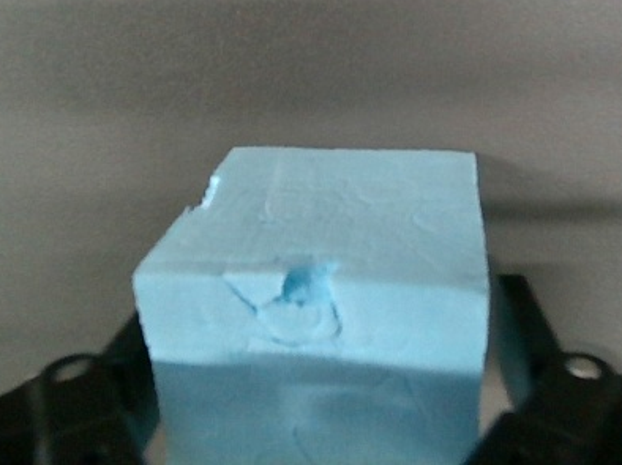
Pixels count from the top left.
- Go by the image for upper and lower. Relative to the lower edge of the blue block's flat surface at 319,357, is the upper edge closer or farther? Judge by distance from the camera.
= closer
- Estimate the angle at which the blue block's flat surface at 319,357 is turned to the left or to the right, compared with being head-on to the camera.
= left by 9°
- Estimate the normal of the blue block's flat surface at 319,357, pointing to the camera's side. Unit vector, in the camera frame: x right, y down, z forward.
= (-0.14, 0.53, -0.84)
